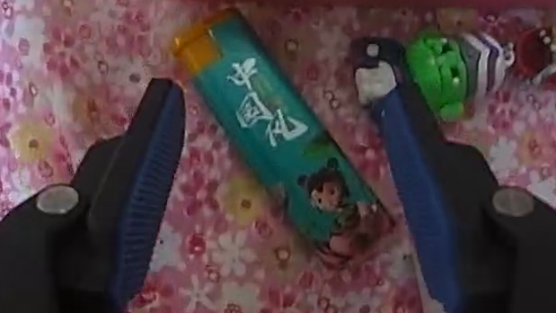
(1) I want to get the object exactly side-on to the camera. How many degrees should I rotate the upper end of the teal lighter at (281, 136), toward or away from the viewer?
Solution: turn it 5 degrees toward the viewer
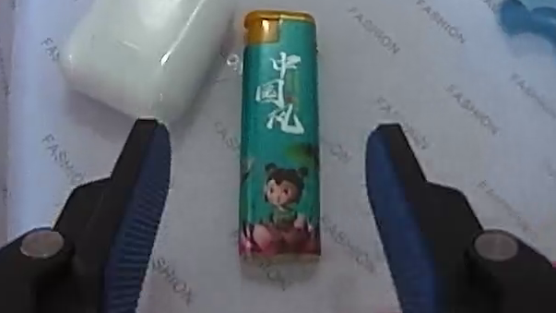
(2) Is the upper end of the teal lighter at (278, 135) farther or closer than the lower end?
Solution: farther
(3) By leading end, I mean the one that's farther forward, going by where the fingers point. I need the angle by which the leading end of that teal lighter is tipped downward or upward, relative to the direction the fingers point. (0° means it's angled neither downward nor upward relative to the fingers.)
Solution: 42 degrees upward
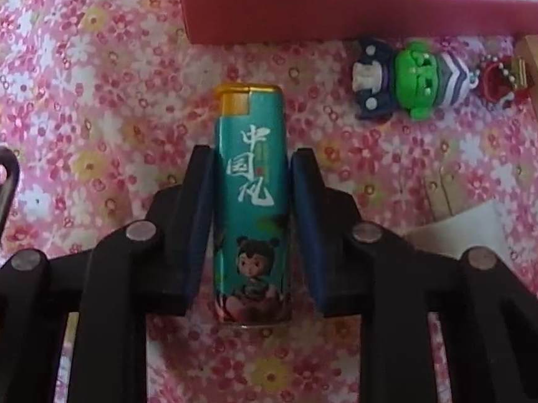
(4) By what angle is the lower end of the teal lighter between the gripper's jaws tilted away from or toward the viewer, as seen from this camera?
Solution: 4 degrees toward the viewer
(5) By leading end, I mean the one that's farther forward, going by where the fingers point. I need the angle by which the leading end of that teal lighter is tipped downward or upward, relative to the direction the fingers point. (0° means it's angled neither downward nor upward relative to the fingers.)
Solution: 49 degrees upward
